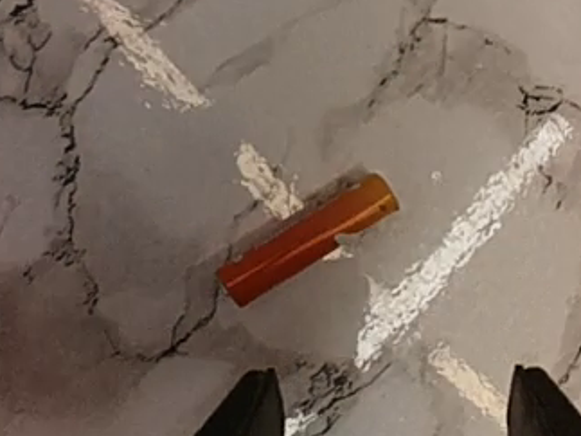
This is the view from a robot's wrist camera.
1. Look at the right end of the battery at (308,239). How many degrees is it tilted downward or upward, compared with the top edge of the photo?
Upward by 34°.
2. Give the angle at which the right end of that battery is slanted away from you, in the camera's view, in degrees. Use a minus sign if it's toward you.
4
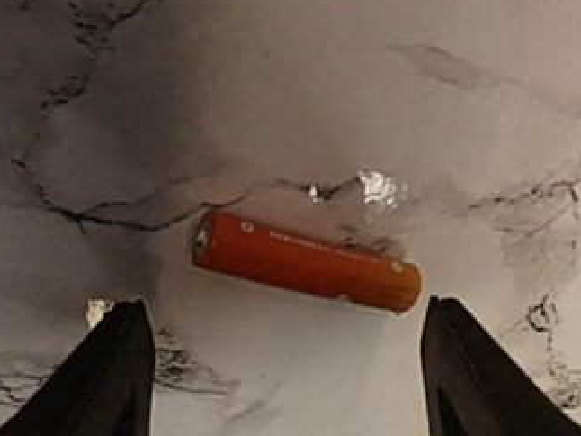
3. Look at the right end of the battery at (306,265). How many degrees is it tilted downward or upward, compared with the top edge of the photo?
Downward by 15°.
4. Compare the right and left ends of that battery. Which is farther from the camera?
The right end.
